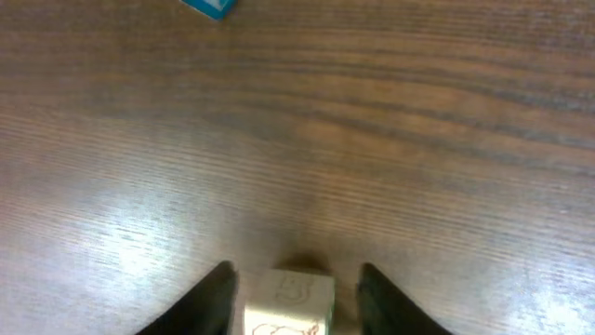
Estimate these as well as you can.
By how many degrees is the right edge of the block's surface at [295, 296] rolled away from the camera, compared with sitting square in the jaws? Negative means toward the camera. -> 3
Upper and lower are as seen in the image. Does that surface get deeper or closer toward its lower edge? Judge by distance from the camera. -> Closer
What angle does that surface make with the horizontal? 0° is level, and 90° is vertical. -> 87°
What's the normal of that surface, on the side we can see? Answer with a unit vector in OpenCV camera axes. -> [0.05, -0.96, -0.26]
